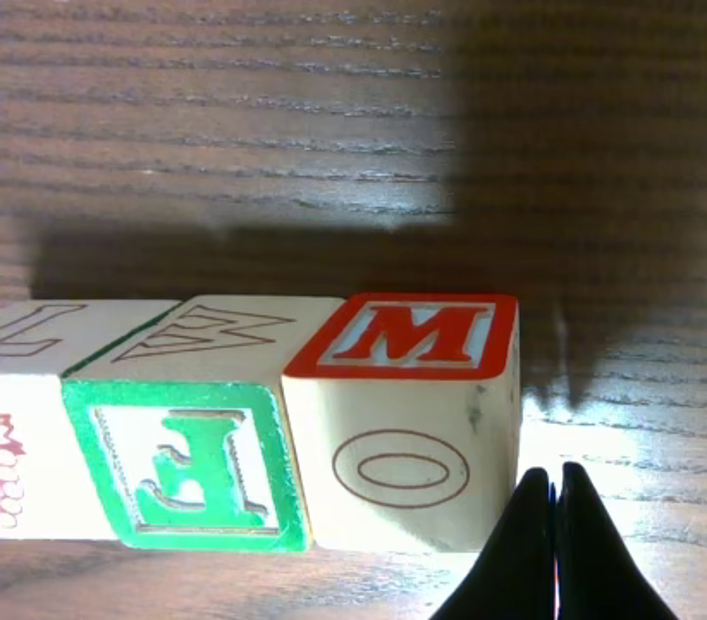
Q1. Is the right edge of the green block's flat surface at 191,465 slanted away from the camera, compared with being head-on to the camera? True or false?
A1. False.

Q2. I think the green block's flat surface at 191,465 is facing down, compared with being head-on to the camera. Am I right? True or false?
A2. True.

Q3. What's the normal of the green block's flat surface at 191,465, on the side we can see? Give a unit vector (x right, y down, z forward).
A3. (-0.31, 0.37, -0.87)

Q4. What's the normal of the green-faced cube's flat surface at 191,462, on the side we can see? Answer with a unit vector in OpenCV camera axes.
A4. (-0.32, 0.36, -0.88)

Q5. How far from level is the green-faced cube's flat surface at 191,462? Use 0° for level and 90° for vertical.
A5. 2°.

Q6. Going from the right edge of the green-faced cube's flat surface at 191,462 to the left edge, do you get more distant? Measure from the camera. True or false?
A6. True.

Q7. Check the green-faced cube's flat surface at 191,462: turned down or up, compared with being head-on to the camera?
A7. Down.

